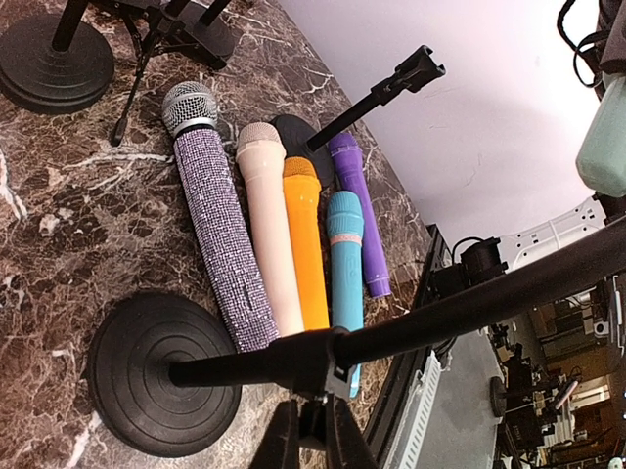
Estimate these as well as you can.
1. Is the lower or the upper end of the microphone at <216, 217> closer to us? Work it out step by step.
Ends: upper <182, 82>; lower <259, 349>
Axis, lower to upper (right, down, forward): (-0.32, -0.94, 0.09)
Result: lower
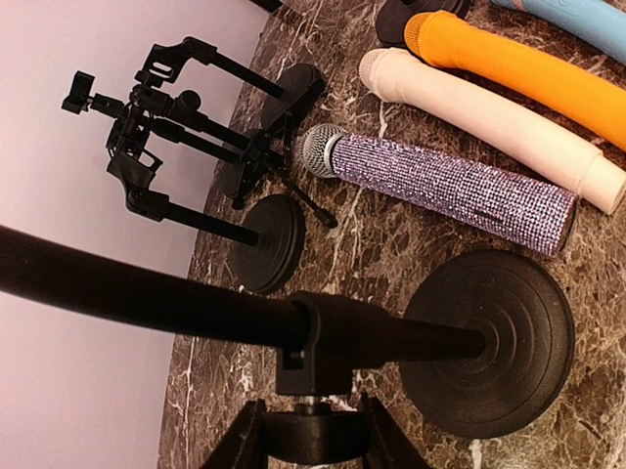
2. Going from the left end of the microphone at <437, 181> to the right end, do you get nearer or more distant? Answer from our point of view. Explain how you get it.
Ends: right <569, 231>; left <302, 142>
Axis, left to right (right, down, forward): (0.58, 0.36, -0.73)
Result: nearer
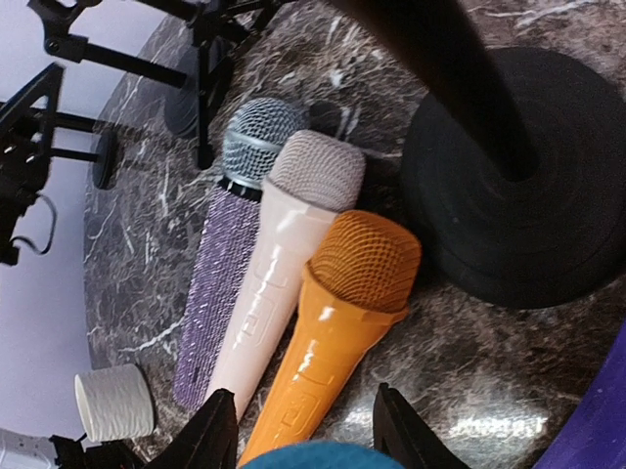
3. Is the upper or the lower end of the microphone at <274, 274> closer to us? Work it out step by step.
Ends: upper <323, 134>; lower <226, 415>
Axis, lower to upper (right, down, forward): (0.33, -0.87, -0.36)
Result: upper
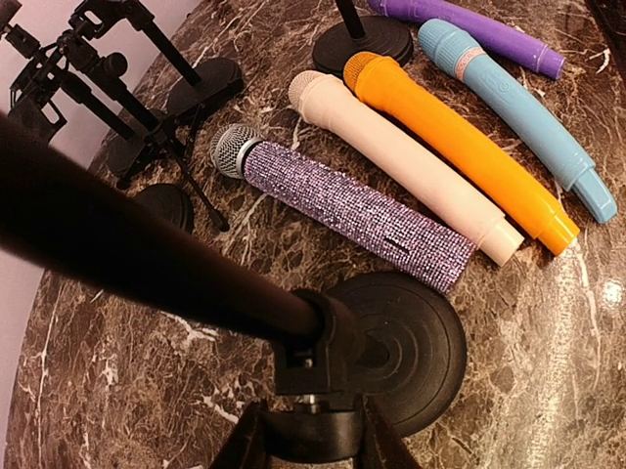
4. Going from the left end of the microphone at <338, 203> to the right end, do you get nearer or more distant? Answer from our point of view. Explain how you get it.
Ends: right <461, 273>; left <213, 137>
Axis, left to right (right, down, forward): (0.76, 0.47, -0.44)
Result: nearer
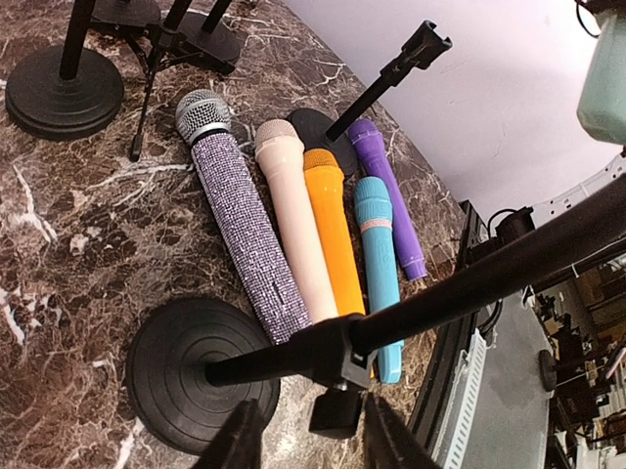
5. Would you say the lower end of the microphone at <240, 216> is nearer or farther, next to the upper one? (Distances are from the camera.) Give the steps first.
Ends: lower <294, 337>; upper <191, 92>
Axis, upper to lower (right, down, forward): (0.42, 0.90, -0.12)
Result: nearer
